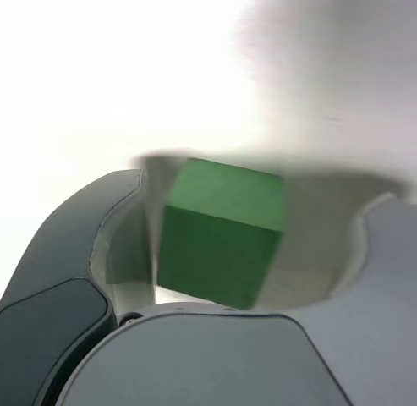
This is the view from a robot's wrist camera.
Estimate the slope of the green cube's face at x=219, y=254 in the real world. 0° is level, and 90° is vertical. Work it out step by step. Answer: Normal (right, down, forward): [-0.12, 0.45, -0.89]
Up: [-0.17, 0.51, -0.85]
Result: 5 degrees
